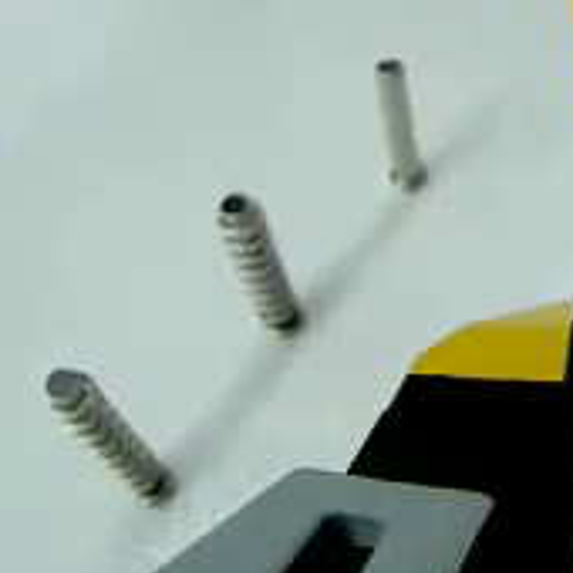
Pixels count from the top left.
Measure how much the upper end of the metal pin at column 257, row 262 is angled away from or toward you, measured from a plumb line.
0°
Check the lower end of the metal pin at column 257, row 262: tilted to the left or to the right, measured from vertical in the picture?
to the right
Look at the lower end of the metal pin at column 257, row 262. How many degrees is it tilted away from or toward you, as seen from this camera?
44° away from me
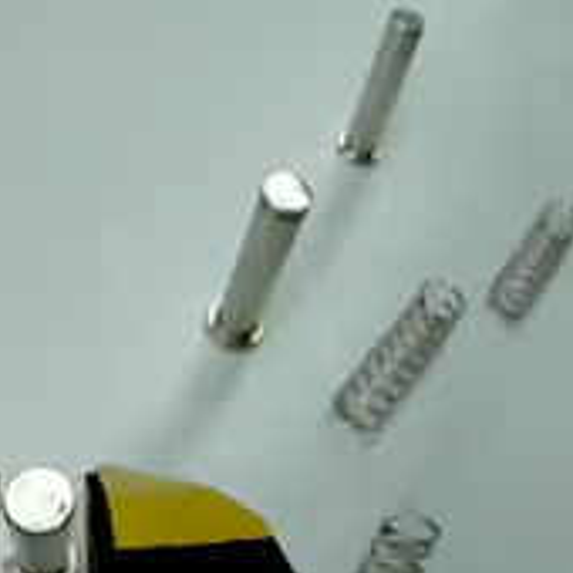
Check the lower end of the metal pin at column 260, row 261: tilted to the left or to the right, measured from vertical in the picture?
to the left
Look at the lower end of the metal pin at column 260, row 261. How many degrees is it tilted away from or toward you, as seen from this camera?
53° away from me
